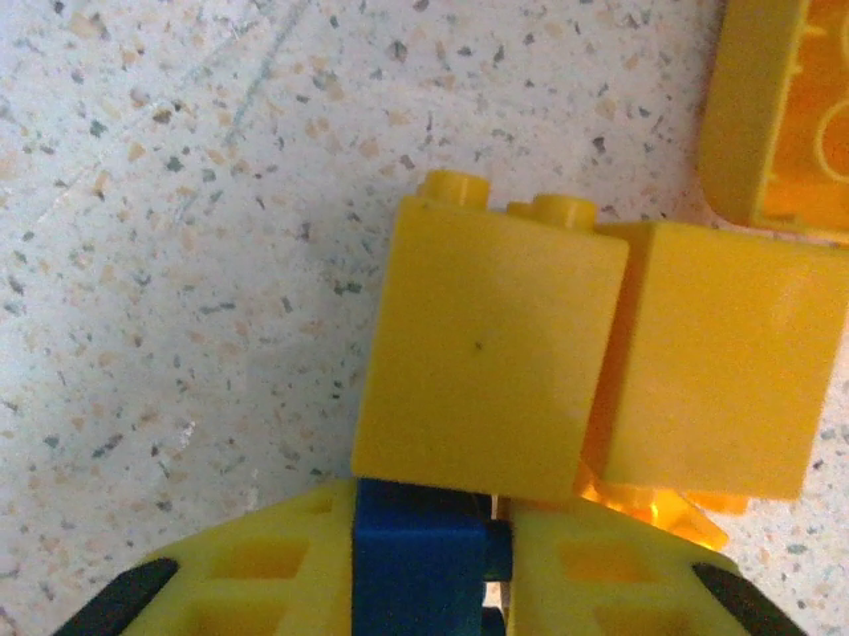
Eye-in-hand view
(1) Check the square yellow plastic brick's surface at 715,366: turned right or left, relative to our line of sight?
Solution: Right
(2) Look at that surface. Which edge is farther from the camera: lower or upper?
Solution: The lower edge
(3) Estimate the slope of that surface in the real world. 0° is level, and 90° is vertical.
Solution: 1 deg
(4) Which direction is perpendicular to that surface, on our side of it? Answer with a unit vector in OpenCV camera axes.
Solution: x=0.07, y=0.14, z=-0.99
